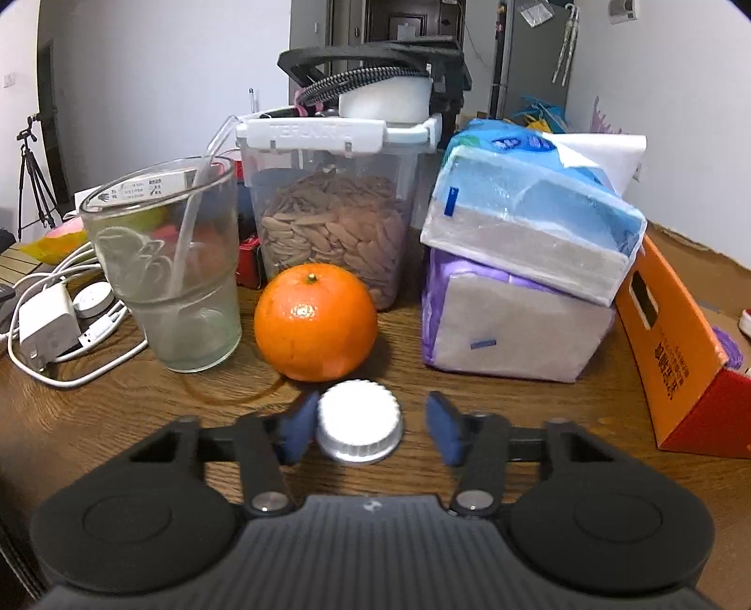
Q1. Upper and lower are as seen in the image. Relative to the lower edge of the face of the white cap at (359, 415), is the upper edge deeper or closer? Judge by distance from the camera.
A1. deeper

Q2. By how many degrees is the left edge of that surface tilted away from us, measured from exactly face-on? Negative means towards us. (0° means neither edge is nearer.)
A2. -1

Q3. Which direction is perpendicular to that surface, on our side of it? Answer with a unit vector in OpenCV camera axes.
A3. (0.06, -0.74, -0.67)

